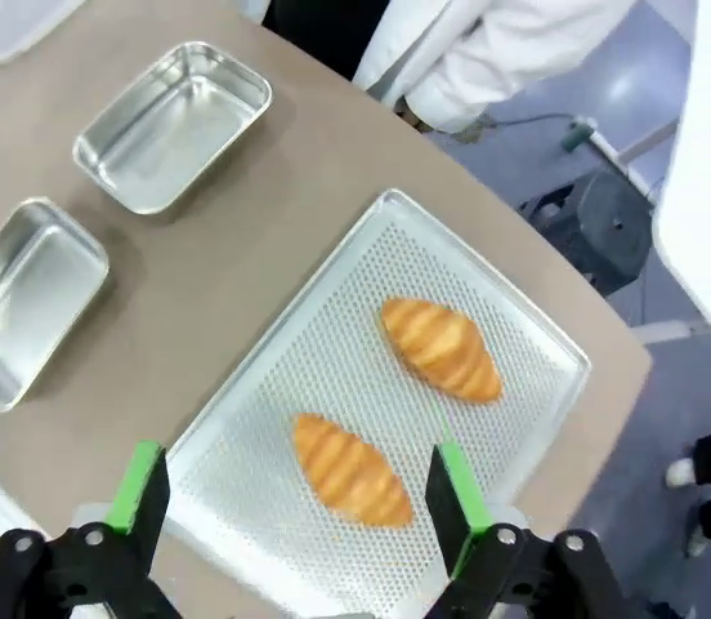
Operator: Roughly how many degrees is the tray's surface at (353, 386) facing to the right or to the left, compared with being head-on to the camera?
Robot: 11 degrees right.
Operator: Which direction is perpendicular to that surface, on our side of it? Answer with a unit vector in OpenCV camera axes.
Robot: [0.20, -0.16, -0.97]
